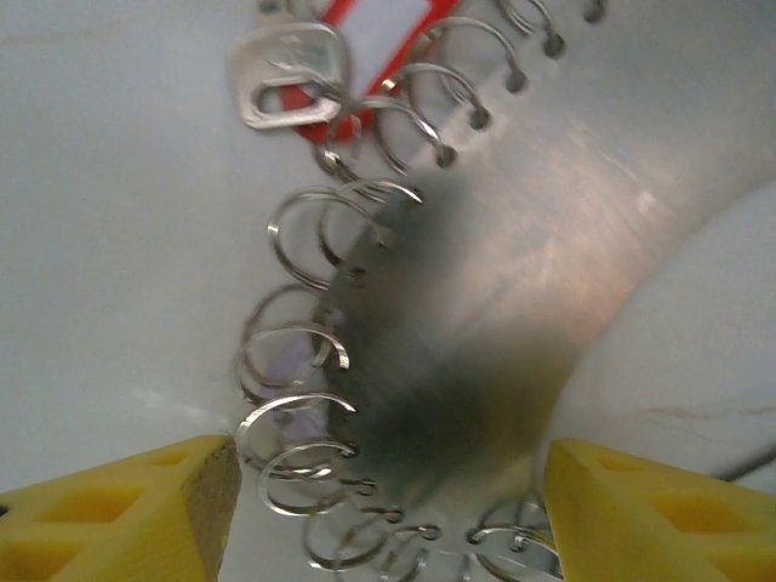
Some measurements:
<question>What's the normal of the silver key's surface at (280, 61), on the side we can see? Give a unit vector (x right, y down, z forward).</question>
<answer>[-0.07, 0.09, -0.99]</answer>
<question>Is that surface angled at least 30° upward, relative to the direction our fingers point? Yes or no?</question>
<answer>no</answer>
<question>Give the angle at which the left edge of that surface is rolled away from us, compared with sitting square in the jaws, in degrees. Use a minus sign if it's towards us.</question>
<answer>4</answer>
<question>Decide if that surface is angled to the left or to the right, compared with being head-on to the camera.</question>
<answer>left</answer>
